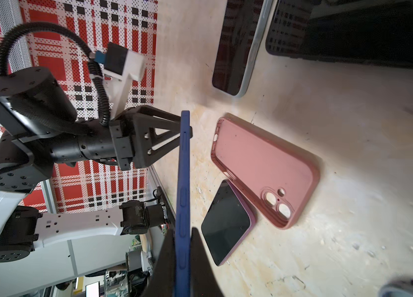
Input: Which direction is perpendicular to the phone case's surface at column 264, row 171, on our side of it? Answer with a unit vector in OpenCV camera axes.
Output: (-0.86, 0.07, -0.51)
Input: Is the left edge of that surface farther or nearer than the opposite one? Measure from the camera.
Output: farther
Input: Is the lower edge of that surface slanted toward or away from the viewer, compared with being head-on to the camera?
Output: away
